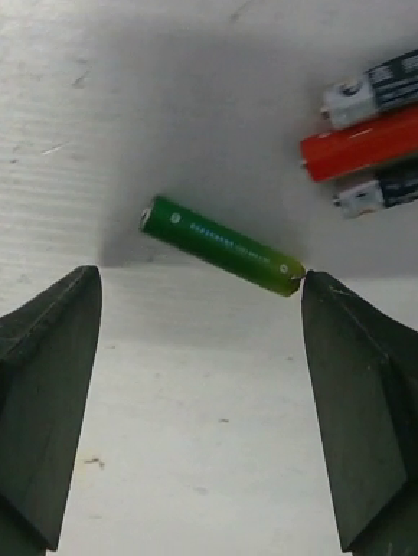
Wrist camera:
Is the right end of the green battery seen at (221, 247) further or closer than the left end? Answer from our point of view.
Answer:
further
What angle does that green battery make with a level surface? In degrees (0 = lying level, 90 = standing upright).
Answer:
5°
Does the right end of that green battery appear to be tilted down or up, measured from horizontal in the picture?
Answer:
down
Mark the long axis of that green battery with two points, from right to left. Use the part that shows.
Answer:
(299, 286) and (144, 209)
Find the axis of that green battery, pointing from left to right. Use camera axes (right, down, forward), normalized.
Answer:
[0.87, 0.42, 0.24]
